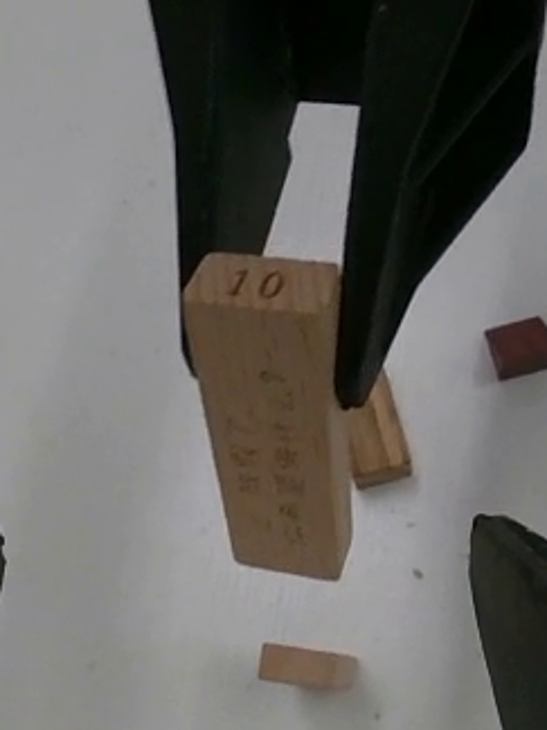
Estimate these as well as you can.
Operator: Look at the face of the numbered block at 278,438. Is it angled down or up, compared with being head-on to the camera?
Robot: down
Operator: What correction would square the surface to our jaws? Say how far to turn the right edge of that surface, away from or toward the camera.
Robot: turn it 18 degrees away from the camera
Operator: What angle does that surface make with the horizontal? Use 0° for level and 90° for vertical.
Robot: 61 degrees
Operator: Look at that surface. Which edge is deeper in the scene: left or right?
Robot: left
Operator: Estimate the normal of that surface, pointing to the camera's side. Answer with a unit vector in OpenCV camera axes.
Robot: (-0.29, 0.66, -0.69)
